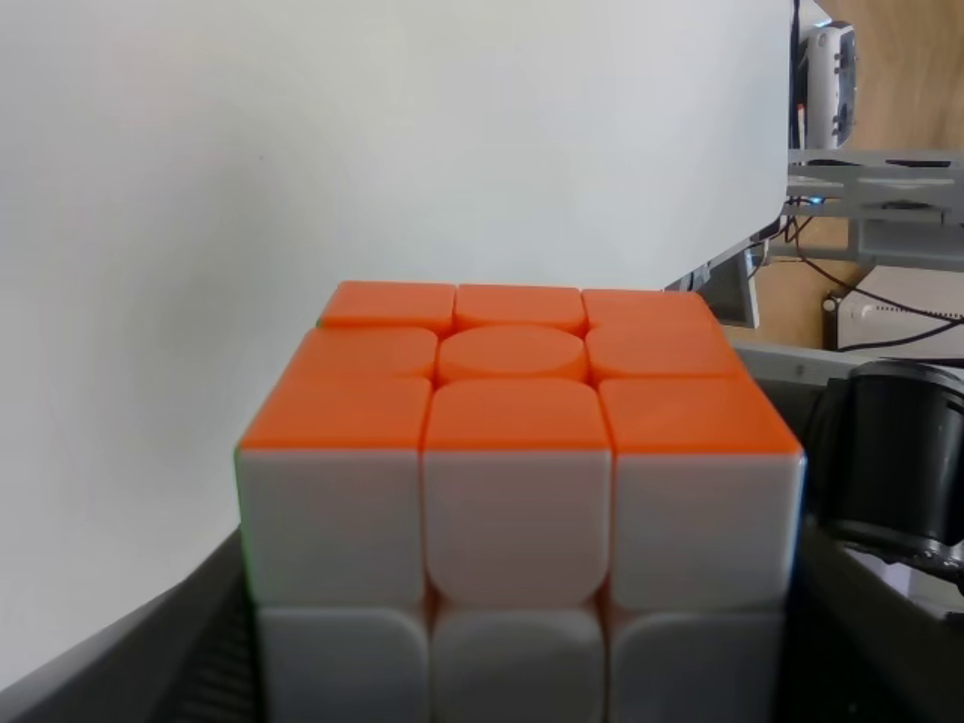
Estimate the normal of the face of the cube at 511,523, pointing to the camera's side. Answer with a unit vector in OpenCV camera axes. [0.02, 0.36, -0.93]
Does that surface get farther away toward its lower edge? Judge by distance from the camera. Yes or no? Yes.
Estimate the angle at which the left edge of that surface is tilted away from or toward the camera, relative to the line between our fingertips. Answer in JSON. {"direction": "none", "degrees": 0}
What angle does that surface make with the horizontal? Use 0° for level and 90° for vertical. 51 degrees.
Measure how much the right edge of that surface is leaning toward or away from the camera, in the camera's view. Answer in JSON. {"direction": "away", "degrees": 3}
